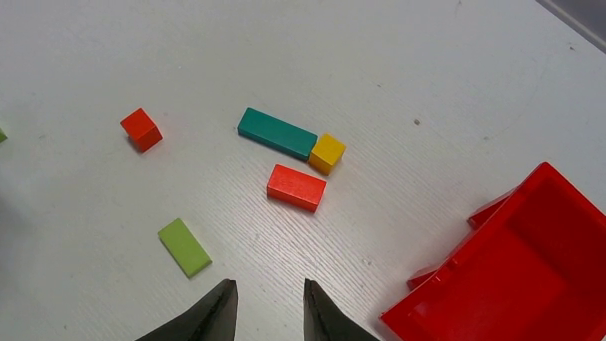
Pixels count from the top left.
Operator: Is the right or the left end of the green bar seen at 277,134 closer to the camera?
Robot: right
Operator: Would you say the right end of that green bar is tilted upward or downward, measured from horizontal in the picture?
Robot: down
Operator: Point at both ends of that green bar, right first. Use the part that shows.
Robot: 313,149 and 241,118
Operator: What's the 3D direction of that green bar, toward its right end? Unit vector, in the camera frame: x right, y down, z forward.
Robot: [0.91, 0.40, -0.10]
